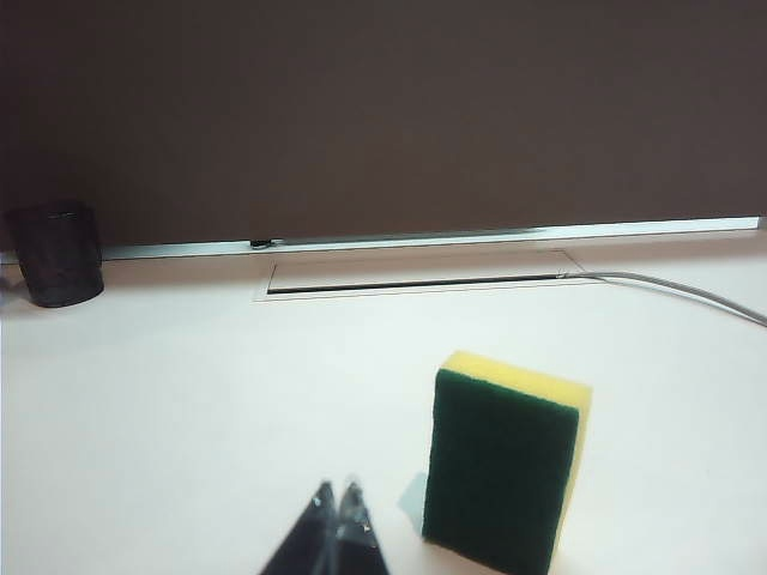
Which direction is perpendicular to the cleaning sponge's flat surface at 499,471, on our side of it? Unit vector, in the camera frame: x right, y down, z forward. [-0.48, 0.25, -0.84]
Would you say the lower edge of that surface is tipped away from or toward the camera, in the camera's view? away
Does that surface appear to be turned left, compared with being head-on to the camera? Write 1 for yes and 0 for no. 1
